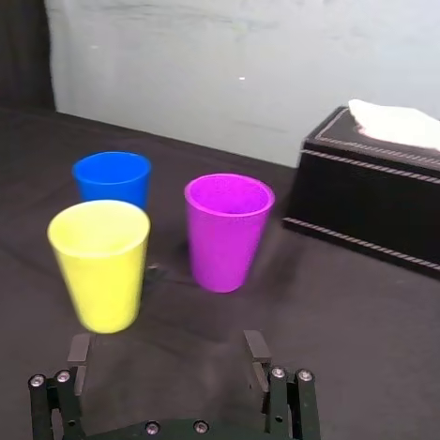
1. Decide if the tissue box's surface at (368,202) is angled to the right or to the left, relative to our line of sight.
to the left
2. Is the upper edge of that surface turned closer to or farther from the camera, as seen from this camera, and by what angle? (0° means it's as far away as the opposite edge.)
closer to the camera by 25°
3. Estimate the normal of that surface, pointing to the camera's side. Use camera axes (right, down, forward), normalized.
[-0.45, 0.45, -0.77]
